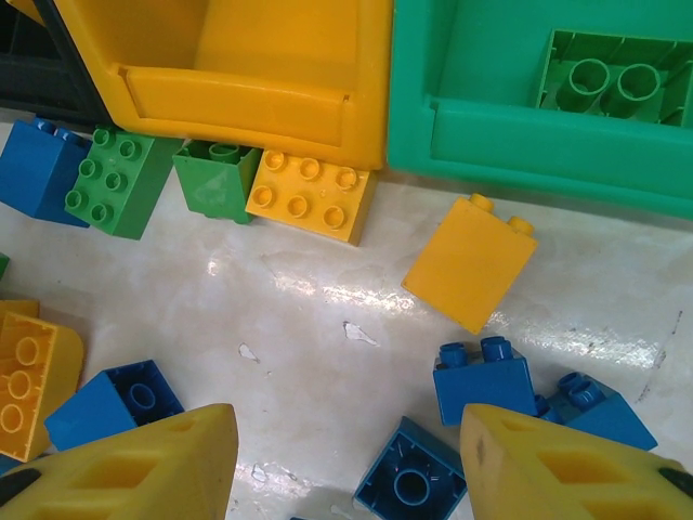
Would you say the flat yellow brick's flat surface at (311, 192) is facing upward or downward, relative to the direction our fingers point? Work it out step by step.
Normal (right, down, forward): [-0.22, -0.07, -0.97]
Fingers: [0.00, -0.43, 0.91]
Result: up
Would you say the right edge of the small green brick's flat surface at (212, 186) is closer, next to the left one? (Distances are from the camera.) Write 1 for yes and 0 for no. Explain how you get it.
Normal (right, down, forward): [-0.31, 0.62, -0.72]
Result: 1
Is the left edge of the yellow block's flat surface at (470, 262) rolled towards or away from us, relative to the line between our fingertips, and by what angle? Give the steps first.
Normal (right, down, forward): [-0.23, -0.09, -0.97]
Line between the fingertips: [1.00, 0.00, 0.00]
Result: away by 13°
